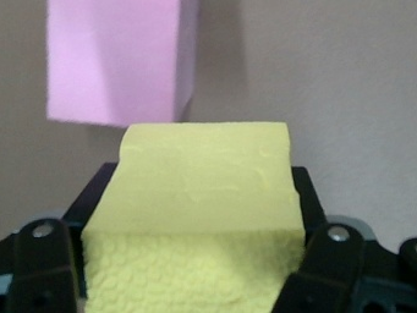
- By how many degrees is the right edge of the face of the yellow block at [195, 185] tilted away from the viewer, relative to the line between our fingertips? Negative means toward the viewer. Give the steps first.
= Normal (right, down, forward): x=-0.03, y=-0.89, z=-0.46
Line between the fingertips: x=1.00, y=-0.01, z=-0.06
Result: 1
